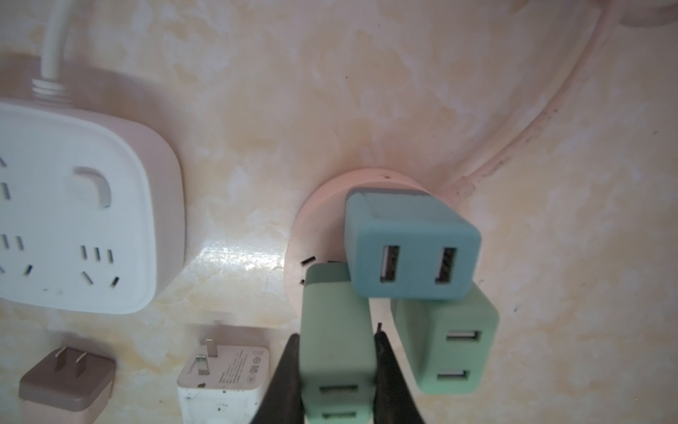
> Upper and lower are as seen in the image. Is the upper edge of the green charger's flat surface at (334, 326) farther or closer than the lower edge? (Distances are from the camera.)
farther
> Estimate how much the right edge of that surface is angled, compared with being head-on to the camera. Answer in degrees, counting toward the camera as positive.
4
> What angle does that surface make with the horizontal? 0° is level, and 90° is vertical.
75 degrees
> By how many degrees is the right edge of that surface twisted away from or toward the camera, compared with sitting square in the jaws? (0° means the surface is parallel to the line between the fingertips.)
toward by 3 degrees
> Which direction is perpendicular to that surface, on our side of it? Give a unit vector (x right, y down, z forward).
(-0.05, -0.82, -0.57)
